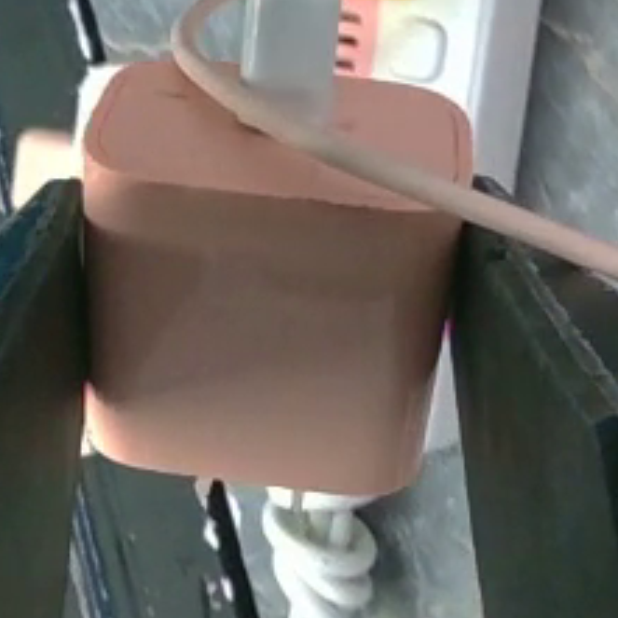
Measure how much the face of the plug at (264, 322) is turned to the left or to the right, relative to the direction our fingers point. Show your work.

Normal (right, down, forward): x=-0.09, y=0.60, z=-0.79
Fingers: x=-0.01, y=-0.88, z=0.47
Result: Left by 6 deg.

